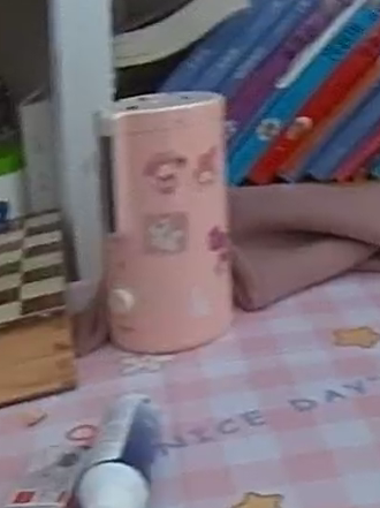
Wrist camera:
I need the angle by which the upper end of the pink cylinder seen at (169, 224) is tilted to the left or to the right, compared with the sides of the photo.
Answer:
left by 2°
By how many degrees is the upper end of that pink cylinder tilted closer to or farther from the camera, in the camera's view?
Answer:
closer by 15°
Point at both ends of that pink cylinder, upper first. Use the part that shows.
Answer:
(168, 95) and (175, 353)
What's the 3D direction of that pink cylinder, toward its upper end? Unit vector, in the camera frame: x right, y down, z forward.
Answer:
[-0.06, -0.95, -0.29]
